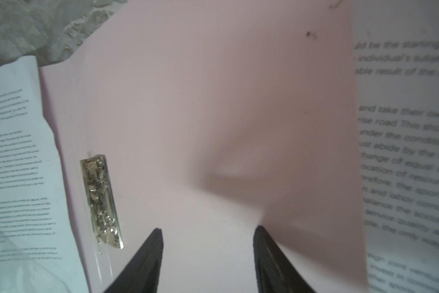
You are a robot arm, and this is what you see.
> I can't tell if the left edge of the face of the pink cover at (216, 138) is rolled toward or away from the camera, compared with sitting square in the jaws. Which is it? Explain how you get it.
Normal (right, down, forward): x=-0.28, y=0.18, z=-0.94
Line between the fingertips: x=0.99, y=0.00, z=0.10
Result: away
